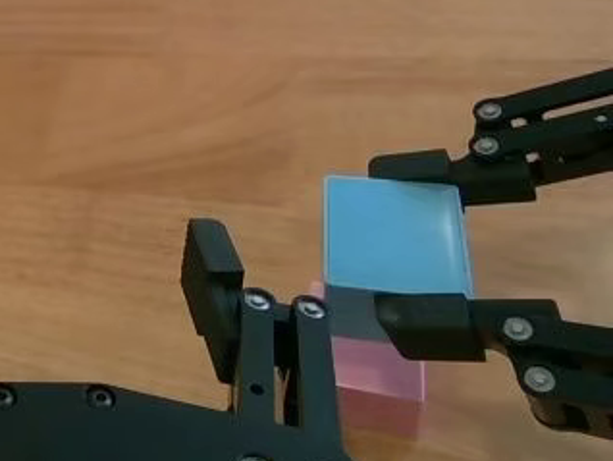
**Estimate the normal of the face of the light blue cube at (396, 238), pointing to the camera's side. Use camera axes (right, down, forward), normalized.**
(0.03, -0.49, -0.87)

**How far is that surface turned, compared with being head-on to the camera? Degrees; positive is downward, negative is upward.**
-30

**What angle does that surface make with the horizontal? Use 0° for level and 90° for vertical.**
4°

